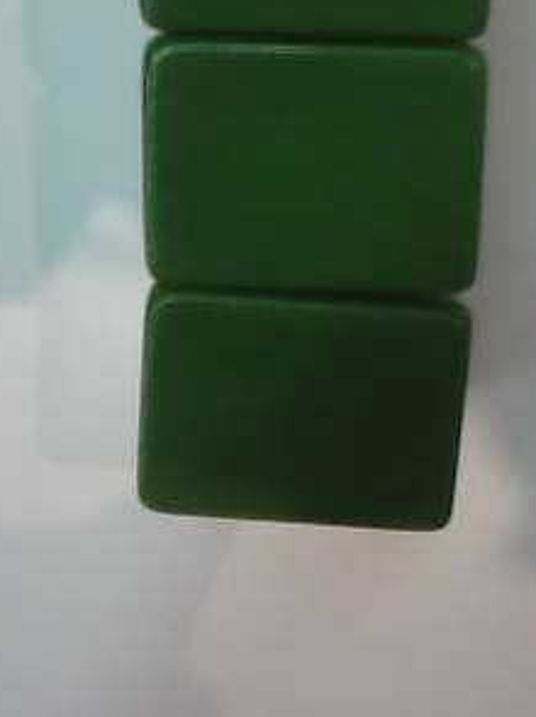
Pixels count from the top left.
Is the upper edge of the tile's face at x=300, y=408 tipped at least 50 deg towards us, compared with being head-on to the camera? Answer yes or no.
no
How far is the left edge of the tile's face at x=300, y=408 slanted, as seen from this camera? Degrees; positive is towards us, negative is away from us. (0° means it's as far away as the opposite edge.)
-5
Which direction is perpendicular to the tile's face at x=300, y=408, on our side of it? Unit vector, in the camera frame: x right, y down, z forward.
x=-0.10, y=0.39, z=-0.92
